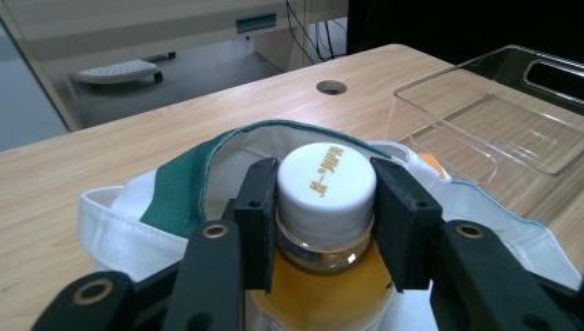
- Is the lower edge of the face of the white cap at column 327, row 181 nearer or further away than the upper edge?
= Nearer
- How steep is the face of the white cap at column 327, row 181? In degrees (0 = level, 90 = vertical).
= 2 deg
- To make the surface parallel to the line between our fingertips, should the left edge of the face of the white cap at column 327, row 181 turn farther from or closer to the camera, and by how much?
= Turn it closer to the camera by 1 deg
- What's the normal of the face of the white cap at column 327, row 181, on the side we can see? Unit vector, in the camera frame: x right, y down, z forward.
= (-0.02, -0.76, -0.64)
